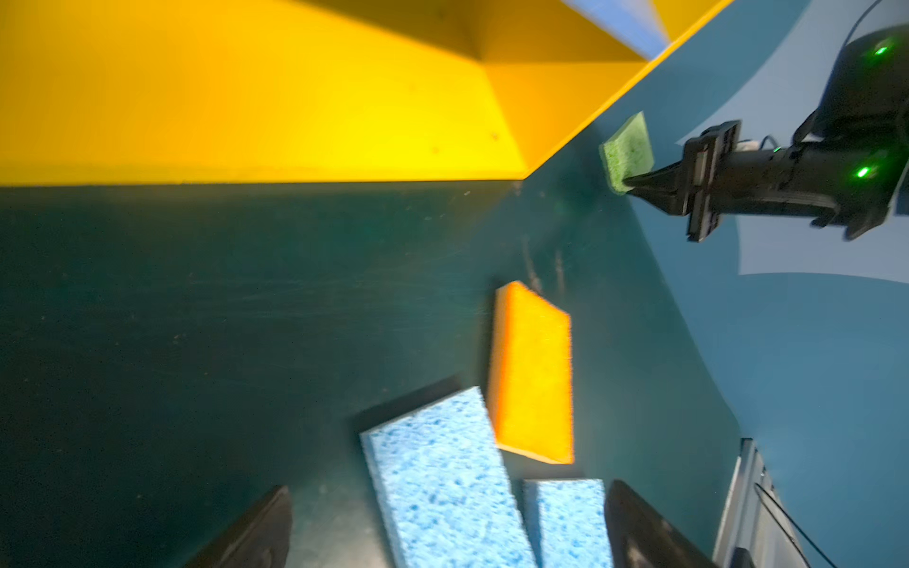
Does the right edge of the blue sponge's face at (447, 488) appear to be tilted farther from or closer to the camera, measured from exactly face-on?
Farther
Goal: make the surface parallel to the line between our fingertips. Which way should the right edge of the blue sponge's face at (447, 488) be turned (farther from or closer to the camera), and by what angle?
Turn it 33° closer to the camera
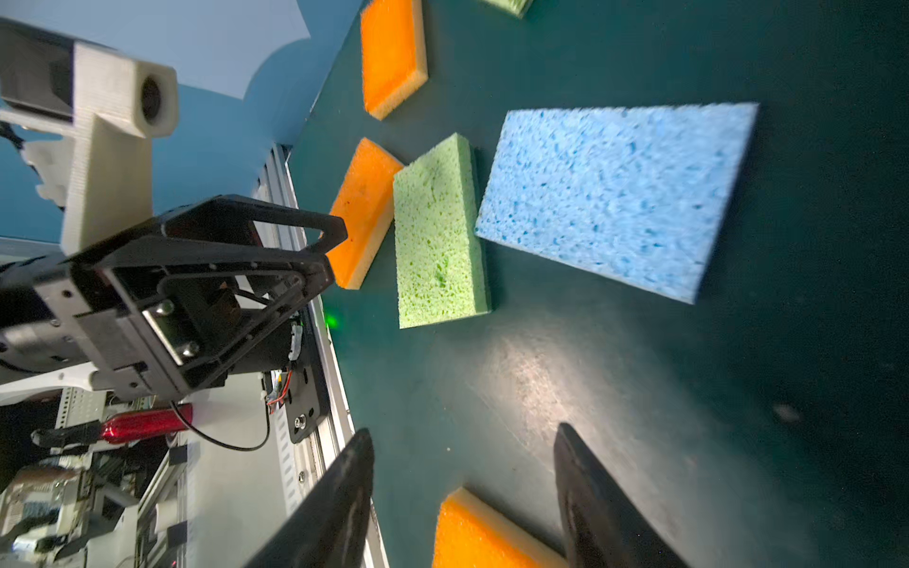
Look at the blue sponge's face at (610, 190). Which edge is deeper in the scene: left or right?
Left
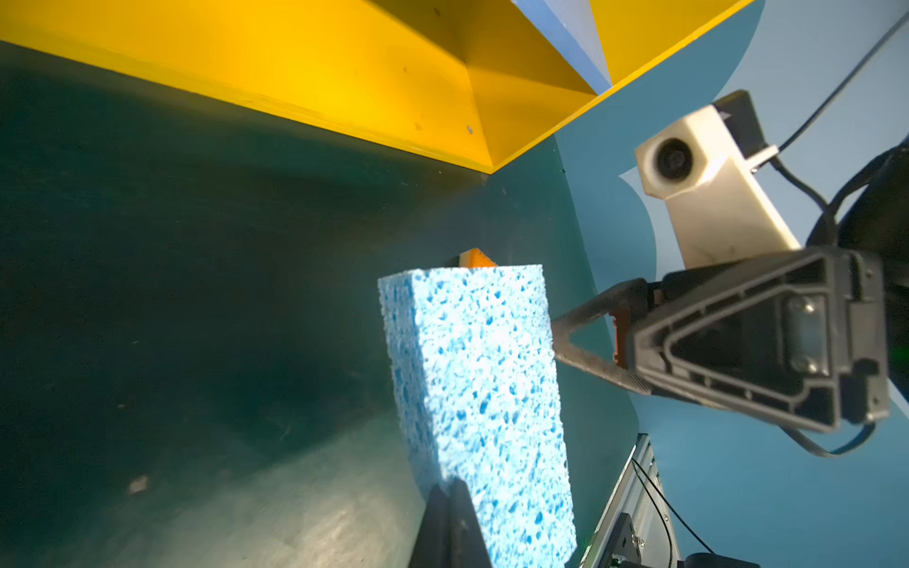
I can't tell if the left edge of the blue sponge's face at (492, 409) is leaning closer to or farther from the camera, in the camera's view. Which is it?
Closer
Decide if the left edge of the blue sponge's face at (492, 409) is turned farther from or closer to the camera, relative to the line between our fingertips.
Closer
